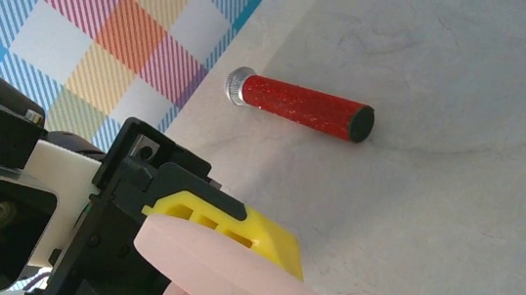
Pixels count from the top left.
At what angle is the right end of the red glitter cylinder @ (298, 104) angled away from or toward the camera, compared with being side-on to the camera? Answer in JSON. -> {"direction": "toward", "degrees": 46}
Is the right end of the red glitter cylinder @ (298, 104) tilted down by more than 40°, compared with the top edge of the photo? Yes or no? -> No
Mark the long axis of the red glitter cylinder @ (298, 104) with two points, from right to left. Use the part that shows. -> (371, 128) and (226, 80)
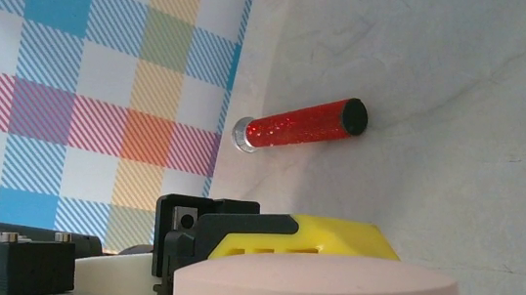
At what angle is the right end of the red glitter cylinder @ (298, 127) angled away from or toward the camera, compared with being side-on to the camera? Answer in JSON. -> {"direction": "toward", "degrees": 51}
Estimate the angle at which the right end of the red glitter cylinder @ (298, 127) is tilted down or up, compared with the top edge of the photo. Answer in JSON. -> {"direction": "up", "degrees": 9}
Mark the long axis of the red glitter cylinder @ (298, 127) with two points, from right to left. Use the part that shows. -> (367, 116) and (232, 137)
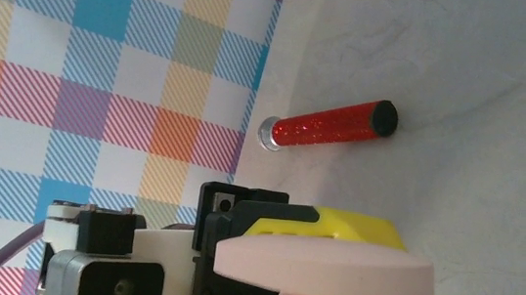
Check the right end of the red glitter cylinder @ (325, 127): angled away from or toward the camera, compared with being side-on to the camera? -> Toward
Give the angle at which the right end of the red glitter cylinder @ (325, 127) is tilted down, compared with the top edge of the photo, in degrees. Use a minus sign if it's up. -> -8
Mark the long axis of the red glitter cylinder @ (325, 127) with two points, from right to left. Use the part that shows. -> (397, 118) and (259, 136)
